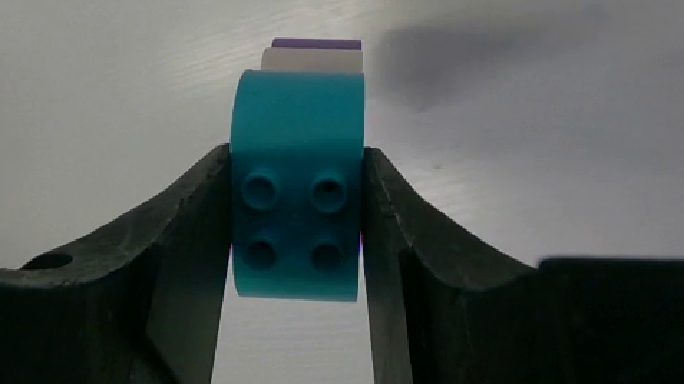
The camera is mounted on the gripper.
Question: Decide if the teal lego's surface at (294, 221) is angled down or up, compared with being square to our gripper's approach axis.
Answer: Up

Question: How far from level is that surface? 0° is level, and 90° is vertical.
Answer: 20°

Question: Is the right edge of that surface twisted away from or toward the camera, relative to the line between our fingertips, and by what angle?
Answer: Toward by 1°

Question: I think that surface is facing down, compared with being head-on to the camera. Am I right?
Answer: Yes

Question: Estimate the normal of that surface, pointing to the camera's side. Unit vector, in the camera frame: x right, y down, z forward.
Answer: (0.02, 0.35, -0.94)

